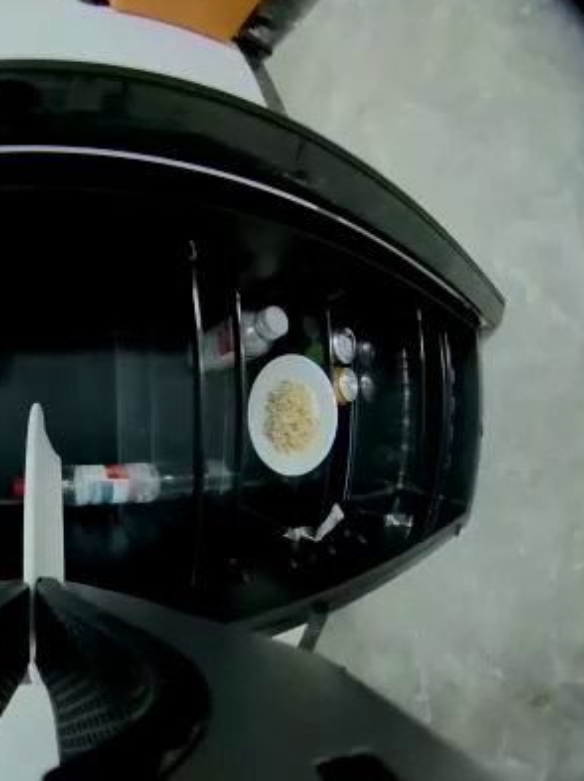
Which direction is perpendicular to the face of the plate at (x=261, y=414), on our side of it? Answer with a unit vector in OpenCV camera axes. (-0.63, -0.02, -0.78)
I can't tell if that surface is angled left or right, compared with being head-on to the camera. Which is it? left
